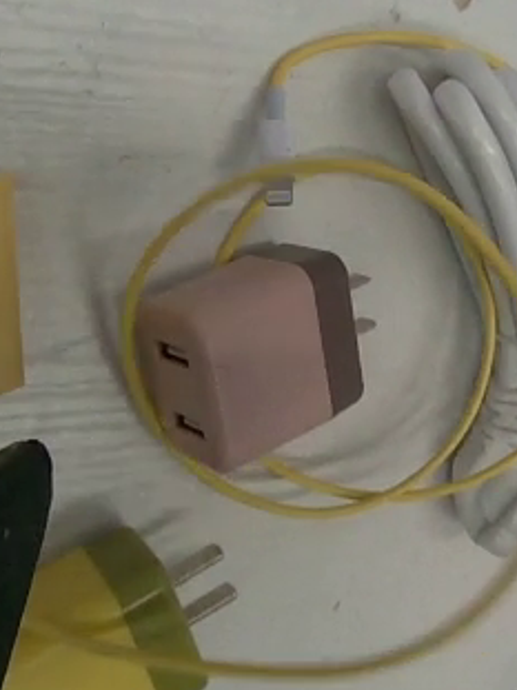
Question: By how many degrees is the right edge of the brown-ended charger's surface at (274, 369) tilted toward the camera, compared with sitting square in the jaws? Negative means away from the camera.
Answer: -37

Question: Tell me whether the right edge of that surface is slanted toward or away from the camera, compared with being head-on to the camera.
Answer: Away

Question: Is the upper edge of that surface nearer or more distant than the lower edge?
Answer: Nearer

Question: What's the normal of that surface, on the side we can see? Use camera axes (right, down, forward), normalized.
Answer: x=0.53, y=0.23, z=-0.82

